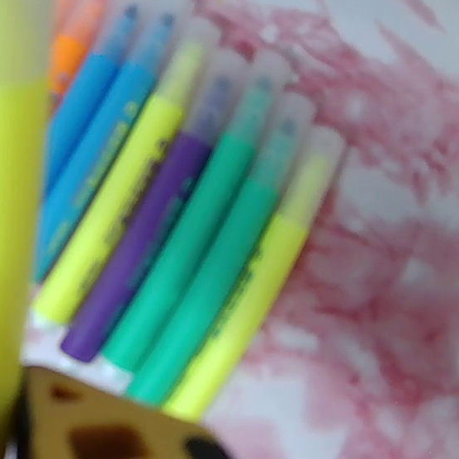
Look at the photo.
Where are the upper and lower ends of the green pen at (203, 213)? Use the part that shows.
(278, 54) and (112, 365)
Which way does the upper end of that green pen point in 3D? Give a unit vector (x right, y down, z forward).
(0.48, -0.88, 0.08)
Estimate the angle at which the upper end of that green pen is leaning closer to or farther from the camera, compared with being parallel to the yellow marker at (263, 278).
0°.
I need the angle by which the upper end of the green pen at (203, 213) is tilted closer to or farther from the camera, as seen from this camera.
Farther by 5°.
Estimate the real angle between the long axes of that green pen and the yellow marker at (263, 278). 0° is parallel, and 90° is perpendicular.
1°.
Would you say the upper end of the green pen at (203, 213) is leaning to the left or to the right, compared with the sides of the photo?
Right.
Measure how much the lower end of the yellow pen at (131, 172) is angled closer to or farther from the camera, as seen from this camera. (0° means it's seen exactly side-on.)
Closer by 5°.
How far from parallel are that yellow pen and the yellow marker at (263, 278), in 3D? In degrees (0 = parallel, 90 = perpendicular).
1°.
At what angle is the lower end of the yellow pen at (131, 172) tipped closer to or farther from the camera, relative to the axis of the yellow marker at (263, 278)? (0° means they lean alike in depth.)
0°.
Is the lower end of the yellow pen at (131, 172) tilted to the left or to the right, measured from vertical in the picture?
Left.
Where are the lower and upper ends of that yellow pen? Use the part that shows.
(44, 320) and (206, 19)
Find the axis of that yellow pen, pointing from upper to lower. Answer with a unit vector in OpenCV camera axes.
(-0.47, 0.88, -0.07)
